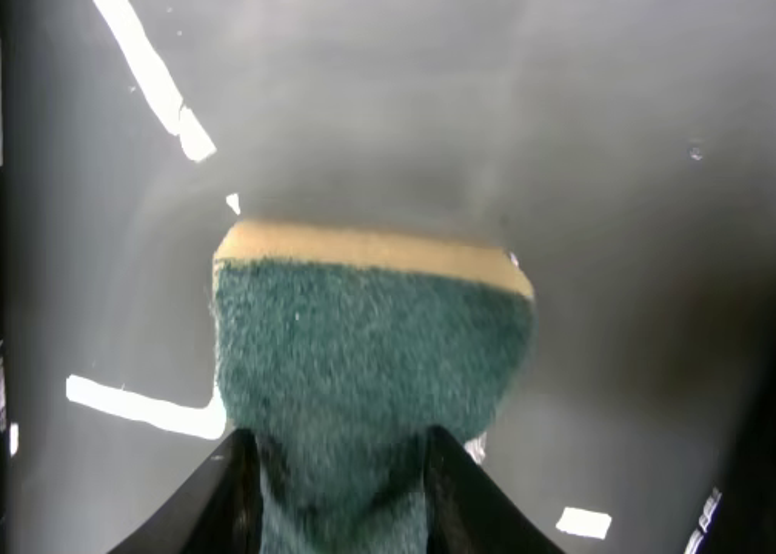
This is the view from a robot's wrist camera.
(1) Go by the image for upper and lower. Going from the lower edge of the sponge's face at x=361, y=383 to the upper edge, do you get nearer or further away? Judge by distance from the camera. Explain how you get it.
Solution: Normal (right, down, forward): [0.05, 0.22, -0.97]
Result: Nearer.
